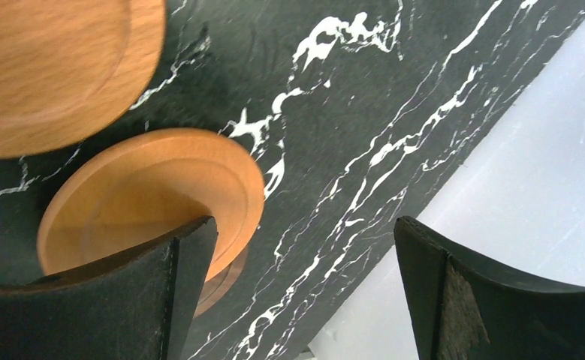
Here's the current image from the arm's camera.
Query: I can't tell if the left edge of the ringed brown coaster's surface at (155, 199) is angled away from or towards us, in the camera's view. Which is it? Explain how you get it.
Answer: Normal (right, down, forward): x=0.59, y=0.48, z=-0.65
Result: towards
